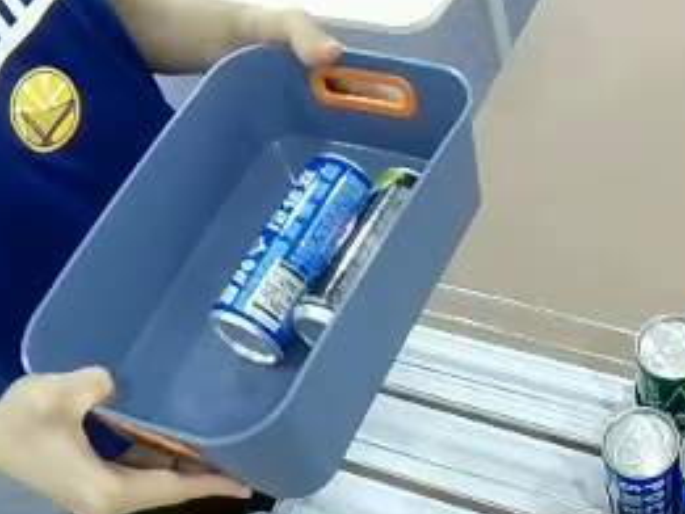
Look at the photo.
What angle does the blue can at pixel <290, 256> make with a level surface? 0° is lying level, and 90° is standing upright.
4°
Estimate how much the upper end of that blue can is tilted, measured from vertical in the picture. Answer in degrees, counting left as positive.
-31
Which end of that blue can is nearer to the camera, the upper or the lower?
lower
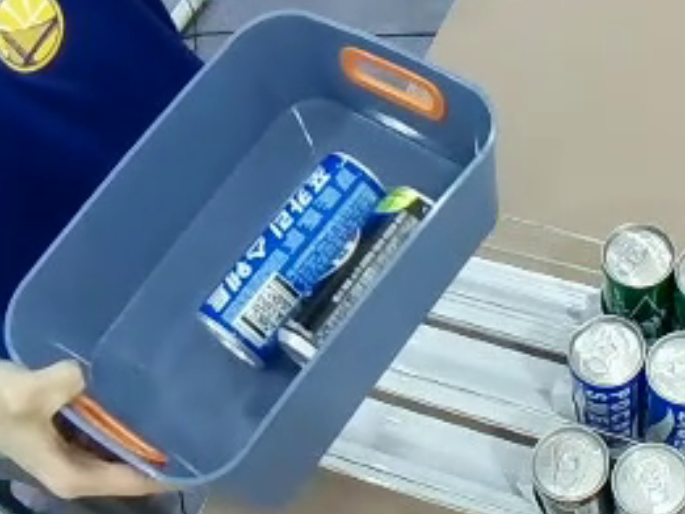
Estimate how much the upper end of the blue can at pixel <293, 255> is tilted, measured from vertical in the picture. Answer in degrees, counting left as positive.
-40
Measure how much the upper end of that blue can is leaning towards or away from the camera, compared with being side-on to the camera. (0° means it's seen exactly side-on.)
away by 8°
